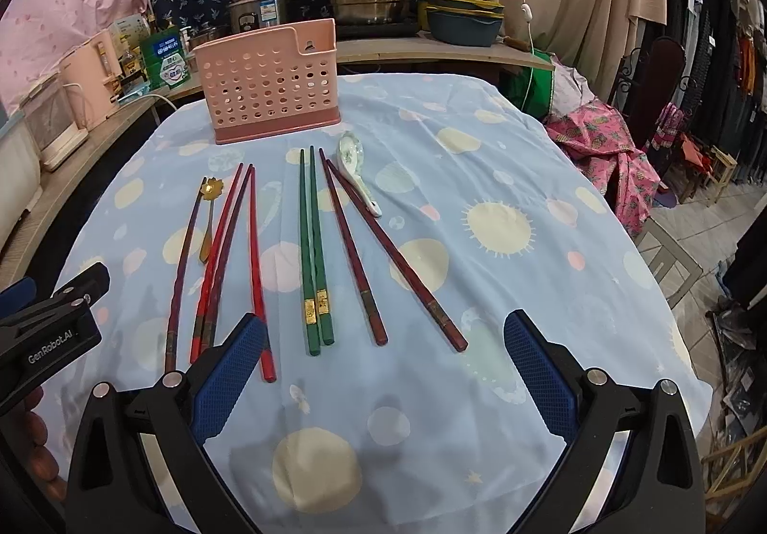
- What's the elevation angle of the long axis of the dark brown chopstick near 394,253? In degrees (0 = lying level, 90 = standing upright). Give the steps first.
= Ends: lower 463,350; upper 326,156
Axis, upper to lower (right, down, forward): (0.46, 0.71, -0.53)
Up: (-0.01, -0.59, -0.81)
Result: 1°
